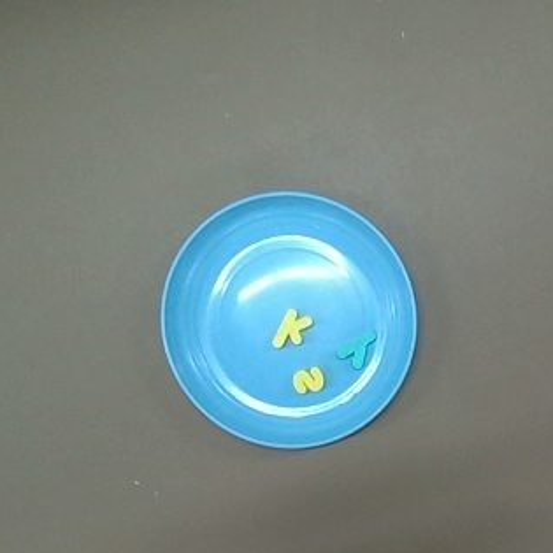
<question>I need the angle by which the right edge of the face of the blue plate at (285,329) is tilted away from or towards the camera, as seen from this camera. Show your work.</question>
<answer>Normal (right, down, forward): (-0.09, -0.07, -0.99)
Result: towards by 5°</answer>
